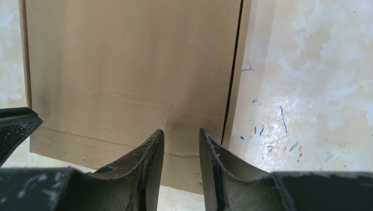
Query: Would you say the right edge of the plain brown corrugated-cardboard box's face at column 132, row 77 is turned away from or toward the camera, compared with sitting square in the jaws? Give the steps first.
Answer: Normal (right, down, forward): (-0.23, 0.13, -0.97)
Line between the fingertips: (1.00, 0.01, 0.01)
Result: Toward the camera.
